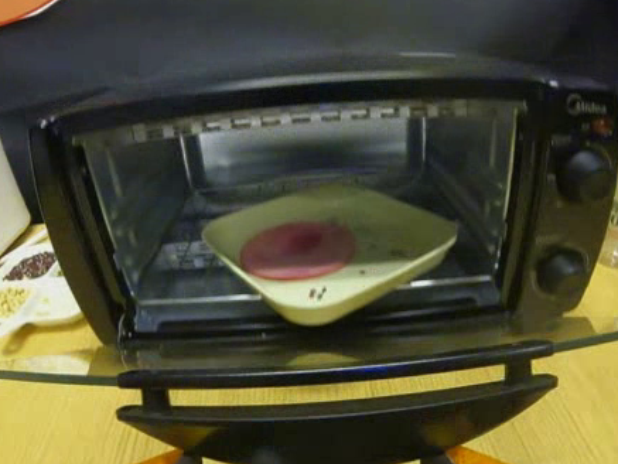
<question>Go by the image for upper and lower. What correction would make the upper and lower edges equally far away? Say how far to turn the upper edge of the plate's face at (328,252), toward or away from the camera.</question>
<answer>turn it 48 degrees toward the camera</answer>
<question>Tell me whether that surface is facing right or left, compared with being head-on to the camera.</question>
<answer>left</answer>
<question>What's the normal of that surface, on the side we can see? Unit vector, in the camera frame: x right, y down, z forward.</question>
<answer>[-0.13, -0.77, -0.62]</answer>
